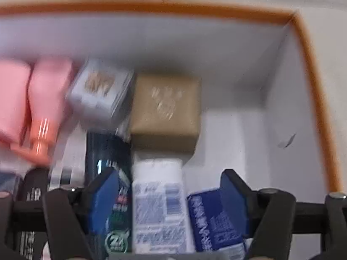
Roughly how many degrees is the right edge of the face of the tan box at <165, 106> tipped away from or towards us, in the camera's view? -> 2° away
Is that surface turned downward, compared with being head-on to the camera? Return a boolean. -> False
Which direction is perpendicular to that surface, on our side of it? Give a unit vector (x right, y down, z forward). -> [0.06, -0.39, -0.92]
